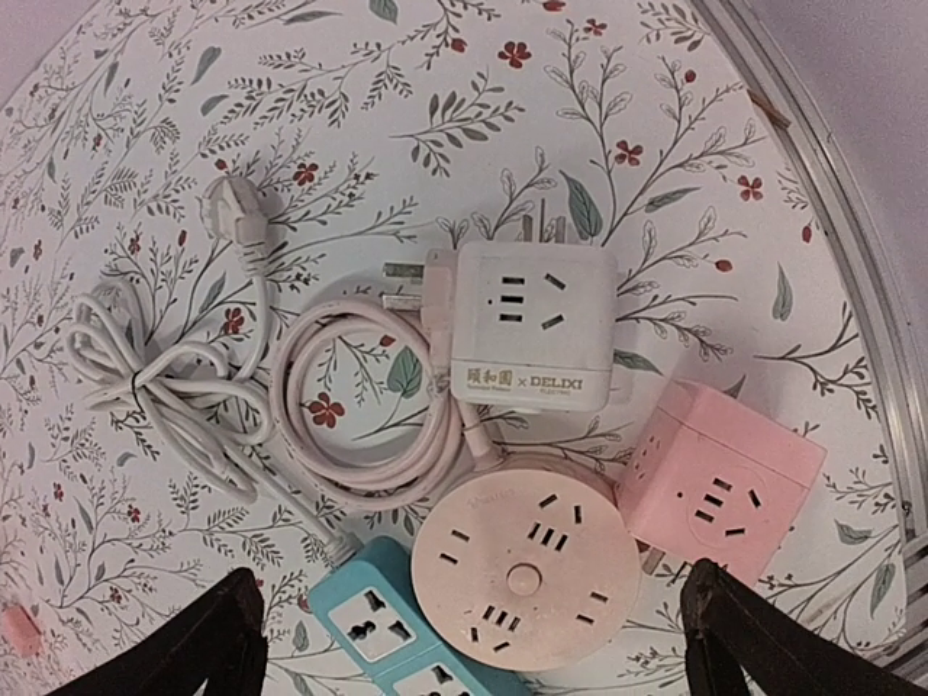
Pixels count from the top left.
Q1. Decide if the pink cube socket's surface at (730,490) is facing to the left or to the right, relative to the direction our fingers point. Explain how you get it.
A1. Normal (right, down, forward): [-0.18, -0.01, -0.98]
Fingers: [0.00, -0.42, 0.91]
Result: To the left

